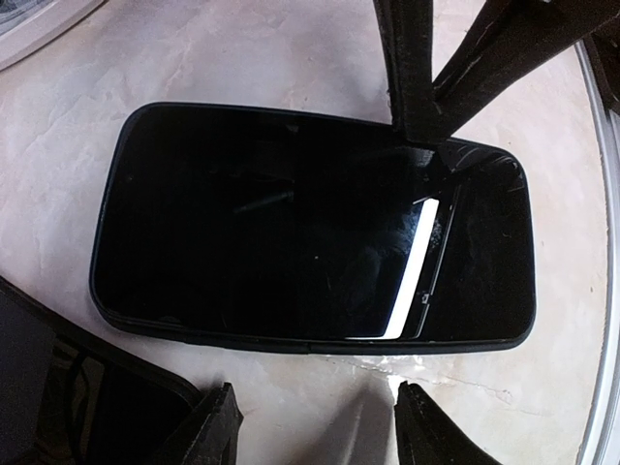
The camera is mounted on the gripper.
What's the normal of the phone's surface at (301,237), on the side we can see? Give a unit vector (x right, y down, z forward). (0.10, -0.27, -0.96)
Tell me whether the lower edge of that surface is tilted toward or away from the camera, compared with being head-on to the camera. toward
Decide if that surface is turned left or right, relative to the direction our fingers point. right
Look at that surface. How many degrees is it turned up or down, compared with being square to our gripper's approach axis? 42 deg up
